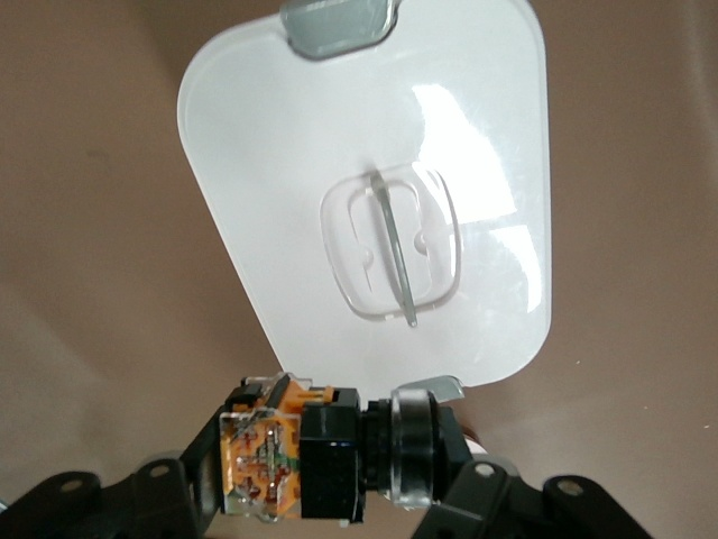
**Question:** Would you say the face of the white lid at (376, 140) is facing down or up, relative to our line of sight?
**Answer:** Down.

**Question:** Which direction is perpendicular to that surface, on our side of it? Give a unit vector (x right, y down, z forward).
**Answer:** (0.05, 0.50, -0.86)

